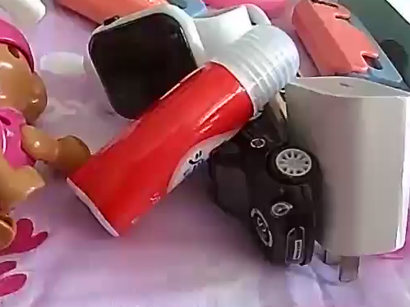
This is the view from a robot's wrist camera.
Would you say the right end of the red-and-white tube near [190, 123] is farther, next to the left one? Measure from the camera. Yep
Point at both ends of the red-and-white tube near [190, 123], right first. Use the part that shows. [289, 37] and [89, 209]
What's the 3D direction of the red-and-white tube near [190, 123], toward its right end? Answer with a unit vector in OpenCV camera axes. (0.72, -0.62, 0.31)
